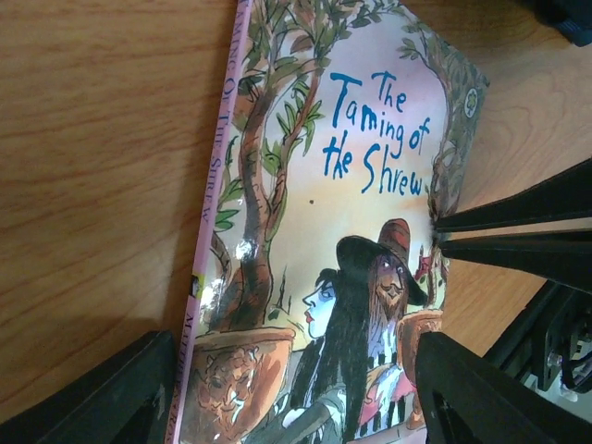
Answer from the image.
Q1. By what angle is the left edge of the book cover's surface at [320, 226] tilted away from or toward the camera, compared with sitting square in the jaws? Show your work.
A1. Normal (right, down, forward): x=0.60, y=0.11, z=-0.79
Line between the fingertips: x=1.00, y=0.00, z=0.00
Result: 37 degrees toward

